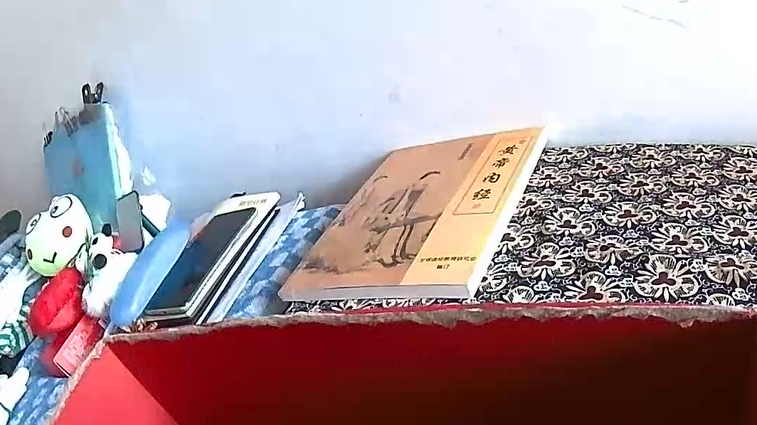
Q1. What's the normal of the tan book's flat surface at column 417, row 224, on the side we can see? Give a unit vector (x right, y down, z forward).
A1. x=-0.39, y=-0.81, z=-0.43

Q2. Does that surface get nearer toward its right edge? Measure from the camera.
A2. yes

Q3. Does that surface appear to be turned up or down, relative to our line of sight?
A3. up

